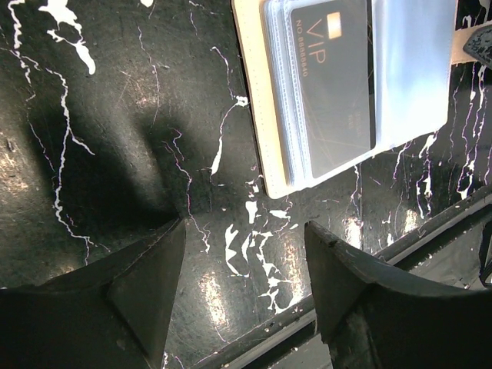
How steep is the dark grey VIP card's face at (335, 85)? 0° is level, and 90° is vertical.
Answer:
1 degree
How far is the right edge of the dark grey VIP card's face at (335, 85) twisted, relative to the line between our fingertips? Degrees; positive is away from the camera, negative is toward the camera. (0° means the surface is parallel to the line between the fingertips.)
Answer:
30
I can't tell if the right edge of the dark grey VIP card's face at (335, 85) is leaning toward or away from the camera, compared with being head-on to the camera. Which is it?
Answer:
Away from the camera
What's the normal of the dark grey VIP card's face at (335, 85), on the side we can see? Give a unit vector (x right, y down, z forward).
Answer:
(0.49, 0.29, -0.82)
